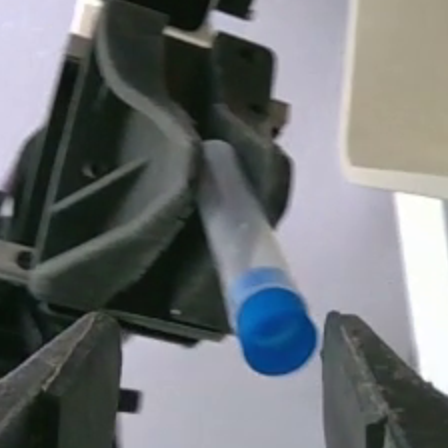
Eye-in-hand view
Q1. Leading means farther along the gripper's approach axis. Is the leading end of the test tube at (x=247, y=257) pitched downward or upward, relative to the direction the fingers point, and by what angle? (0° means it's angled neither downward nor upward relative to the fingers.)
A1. downward by 21°

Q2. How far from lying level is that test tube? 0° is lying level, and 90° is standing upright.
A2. 0°

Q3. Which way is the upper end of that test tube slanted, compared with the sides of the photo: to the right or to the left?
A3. to the left

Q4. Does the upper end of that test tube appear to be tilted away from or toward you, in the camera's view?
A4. away from me

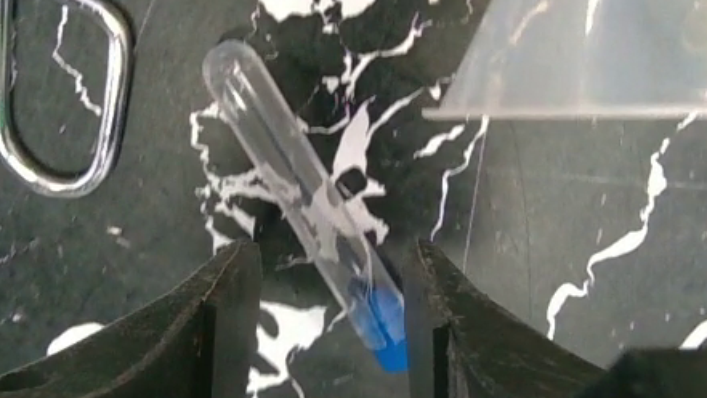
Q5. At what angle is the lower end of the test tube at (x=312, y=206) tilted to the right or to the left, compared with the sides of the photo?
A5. to the right by 31°

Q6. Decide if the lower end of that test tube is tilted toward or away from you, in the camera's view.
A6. away from me

